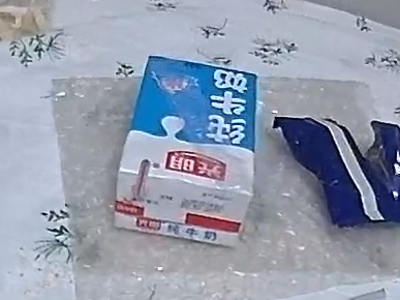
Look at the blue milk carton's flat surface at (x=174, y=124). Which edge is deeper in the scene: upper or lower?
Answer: The upper edge
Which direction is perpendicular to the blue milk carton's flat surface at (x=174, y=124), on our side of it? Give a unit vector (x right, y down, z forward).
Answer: x=0.15, y=-0.75, z=-0.65
